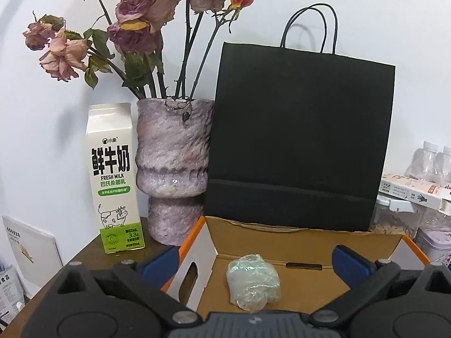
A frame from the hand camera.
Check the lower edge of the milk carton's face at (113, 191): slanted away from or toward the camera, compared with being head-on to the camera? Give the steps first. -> Normal (right, down, forward): (0.42, 0.24, -0.88)
Result: Away.
